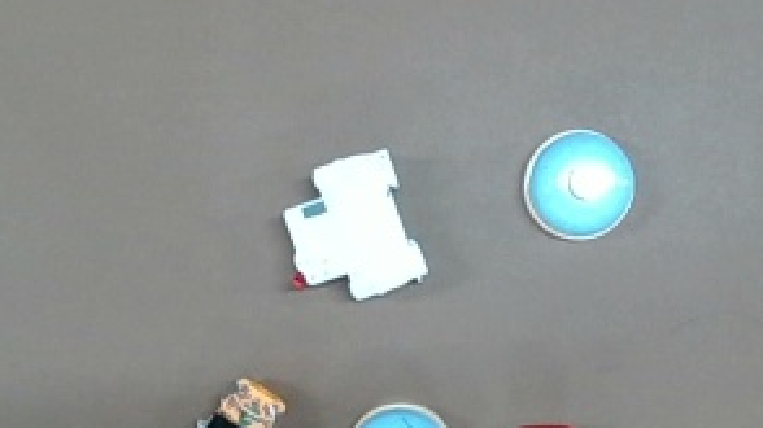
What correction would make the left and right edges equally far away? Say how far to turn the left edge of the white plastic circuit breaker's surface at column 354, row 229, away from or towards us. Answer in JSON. {"turn": "towards", "degrees": 5}
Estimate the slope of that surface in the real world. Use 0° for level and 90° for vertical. 0 deg
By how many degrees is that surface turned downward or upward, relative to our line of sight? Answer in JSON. {"direction": "up", "degrees": 1}
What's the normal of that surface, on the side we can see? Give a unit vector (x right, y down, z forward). (-0.05, -0.03, -1.00)
